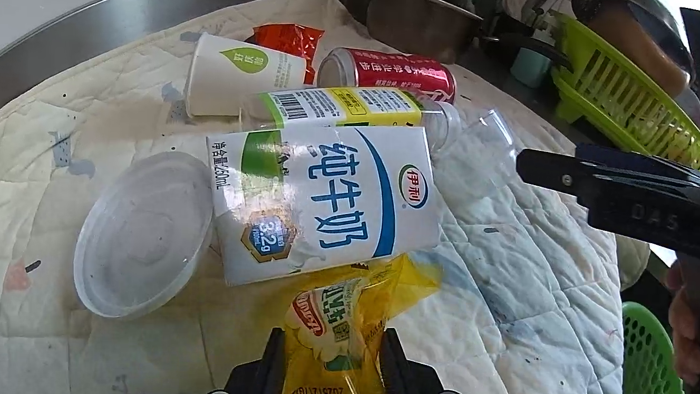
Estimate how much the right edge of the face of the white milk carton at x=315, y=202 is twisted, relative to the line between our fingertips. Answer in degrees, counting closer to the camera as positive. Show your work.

Normal (right, down, forward): x=0.39, y=-0.11, z=-0.91
Line between the fingertips: x=1.00, y=0.01, z=0.06
Result: -19

